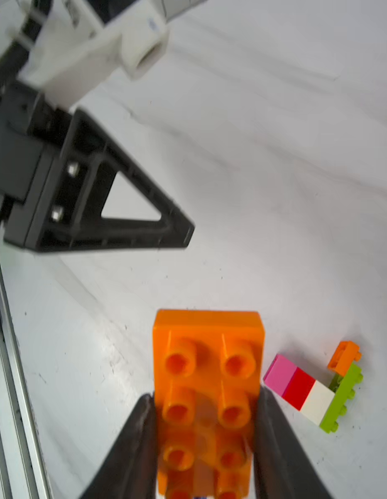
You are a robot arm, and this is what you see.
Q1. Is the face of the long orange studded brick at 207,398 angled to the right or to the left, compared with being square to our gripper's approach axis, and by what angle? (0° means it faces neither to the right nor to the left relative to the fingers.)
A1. 1 degree right

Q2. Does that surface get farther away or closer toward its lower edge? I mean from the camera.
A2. farther away

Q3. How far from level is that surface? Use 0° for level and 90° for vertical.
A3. 32 degrees

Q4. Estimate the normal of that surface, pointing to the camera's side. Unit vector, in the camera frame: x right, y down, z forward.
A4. [-0.04, 0.19, -0.98]

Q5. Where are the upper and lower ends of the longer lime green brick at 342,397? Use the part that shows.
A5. 358,364 and 325,431

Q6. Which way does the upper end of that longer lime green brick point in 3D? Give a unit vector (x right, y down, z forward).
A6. [0.59, -0.78, 0.20]

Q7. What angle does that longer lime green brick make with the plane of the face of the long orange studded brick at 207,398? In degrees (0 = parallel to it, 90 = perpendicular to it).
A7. 22 degrees

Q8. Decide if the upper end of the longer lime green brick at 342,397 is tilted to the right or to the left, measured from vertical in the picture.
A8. right

